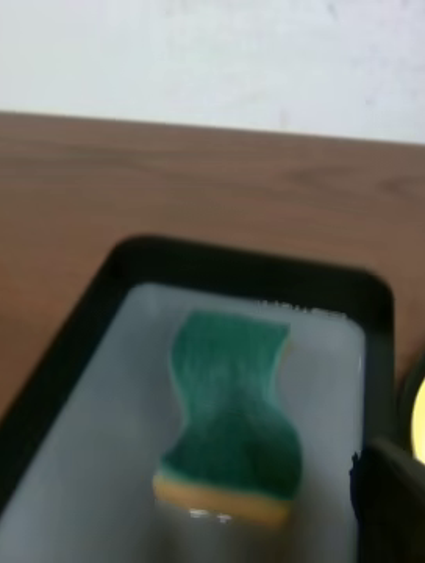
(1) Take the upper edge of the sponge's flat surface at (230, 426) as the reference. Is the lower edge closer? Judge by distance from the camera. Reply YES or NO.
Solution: YES
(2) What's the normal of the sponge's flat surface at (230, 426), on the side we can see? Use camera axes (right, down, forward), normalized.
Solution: [-0.01, -0.74, -0.67]
